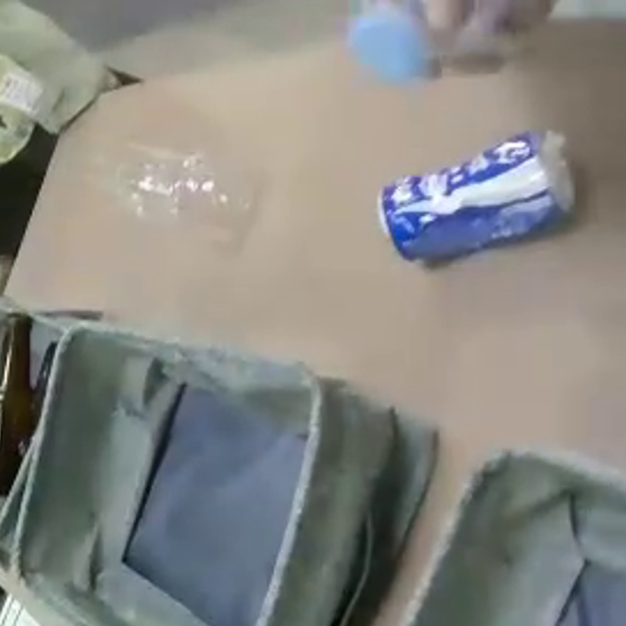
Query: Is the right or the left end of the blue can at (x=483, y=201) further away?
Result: Left.
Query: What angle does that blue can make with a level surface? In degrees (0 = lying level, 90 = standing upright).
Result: 1°.
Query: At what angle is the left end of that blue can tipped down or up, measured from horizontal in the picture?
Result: 19° down.
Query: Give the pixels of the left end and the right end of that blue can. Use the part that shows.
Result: (x=388, y=235) and (x=576, y=170)
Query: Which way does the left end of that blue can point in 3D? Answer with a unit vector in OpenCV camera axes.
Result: [-0.74, 0.25, 0.62]
